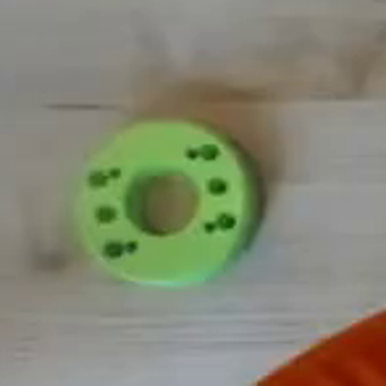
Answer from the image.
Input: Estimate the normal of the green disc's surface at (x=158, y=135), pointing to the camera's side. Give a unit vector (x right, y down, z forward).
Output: [-0.34, -0.23, -0.91]
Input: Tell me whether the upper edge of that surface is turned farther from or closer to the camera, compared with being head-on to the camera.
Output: Farther
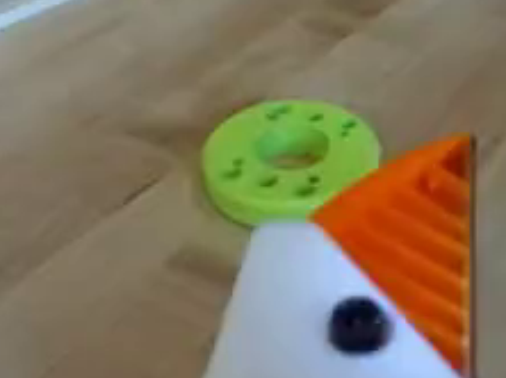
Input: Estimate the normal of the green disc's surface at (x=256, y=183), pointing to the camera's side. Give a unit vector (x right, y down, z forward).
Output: [-0.10, -0.76, -0.65]
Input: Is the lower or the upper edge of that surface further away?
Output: Upper
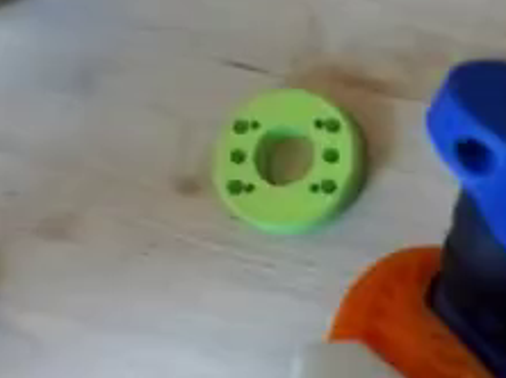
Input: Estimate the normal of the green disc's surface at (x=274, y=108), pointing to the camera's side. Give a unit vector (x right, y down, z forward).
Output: [-0.38, -0.26, -0.89]
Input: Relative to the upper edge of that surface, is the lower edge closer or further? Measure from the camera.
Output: Closer
